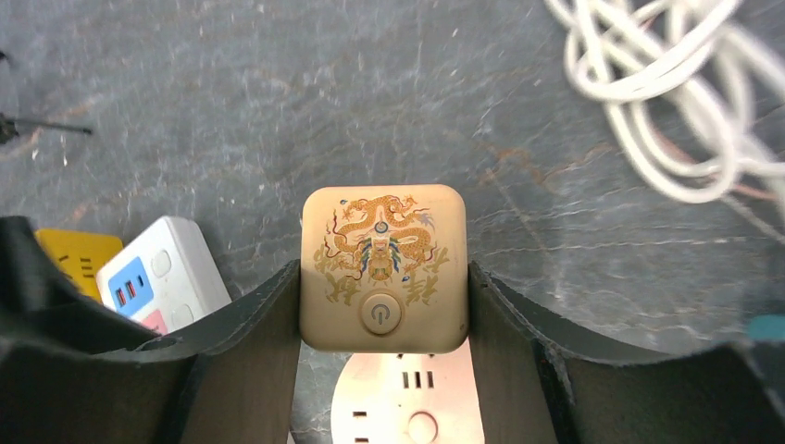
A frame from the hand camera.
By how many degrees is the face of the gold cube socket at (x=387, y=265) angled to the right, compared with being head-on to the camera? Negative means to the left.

-5

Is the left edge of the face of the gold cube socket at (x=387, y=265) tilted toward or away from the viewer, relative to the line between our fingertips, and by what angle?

away from the viewer by 5°

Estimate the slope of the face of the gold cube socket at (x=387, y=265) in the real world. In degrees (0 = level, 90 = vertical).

15°

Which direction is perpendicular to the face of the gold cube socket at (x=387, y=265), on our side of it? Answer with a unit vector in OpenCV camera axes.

(-0.08, -0.16, -0.98)

